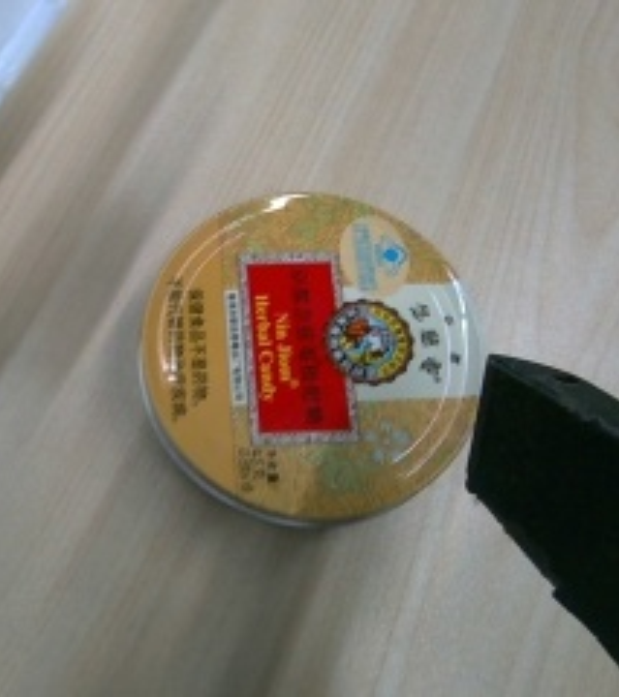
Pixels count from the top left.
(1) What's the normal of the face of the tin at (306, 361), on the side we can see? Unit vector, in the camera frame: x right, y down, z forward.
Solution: (0.20, -0.31, -0.93)
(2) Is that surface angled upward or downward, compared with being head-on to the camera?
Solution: Upward.
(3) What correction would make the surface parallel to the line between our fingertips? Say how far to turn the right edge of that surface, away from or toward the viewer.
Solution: 0°.
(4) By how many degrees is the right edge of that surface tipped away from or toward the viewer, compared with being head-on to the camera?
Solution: 12° away from the viewer.
